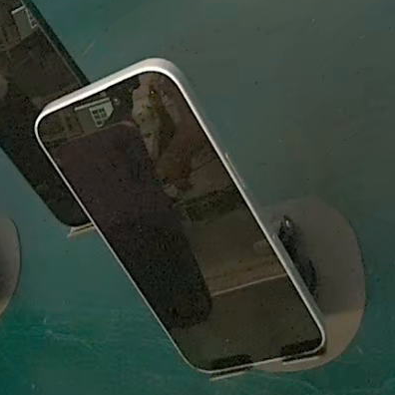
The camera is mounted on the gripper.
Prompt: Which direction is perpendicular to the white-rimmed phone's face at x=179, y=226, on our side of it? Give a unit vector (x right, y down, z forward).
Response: (-0.18, 0.62, -0.76)

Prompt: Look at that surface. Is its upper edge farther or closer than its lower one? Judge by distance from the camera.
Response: Closer.

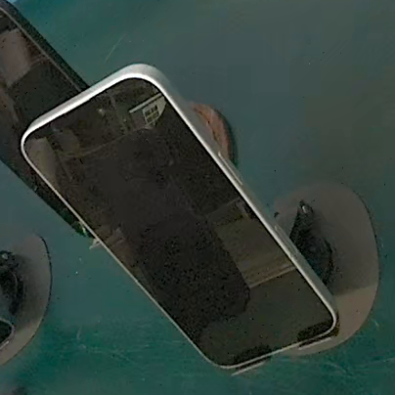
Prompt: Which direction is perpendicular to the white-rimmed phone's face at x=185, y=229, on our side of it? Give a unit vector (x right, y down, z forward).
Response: (-0.20, 0.65, -0.73)

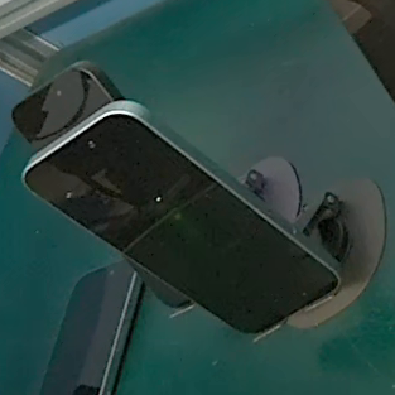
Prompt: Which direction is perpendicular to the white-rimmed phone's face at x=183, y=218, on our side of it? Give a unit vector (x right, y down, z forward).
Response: (-0.21, 0.70, -0.68)

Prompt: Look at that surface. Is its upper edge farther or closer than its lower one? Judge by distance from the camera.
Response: Closer.

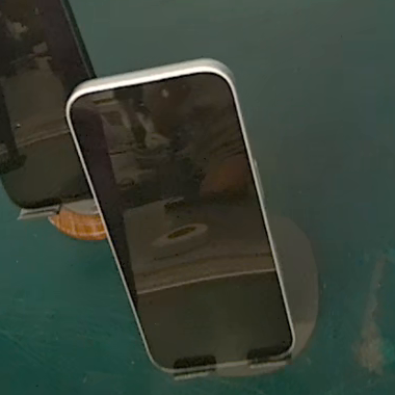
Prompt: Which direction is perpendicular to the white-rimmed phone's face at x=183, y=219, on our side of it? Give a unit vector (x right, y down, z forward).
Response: (-0.09, 0.60, -0.80)

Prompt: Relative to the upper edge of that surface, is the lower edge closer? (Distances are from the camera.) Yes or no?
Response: No.

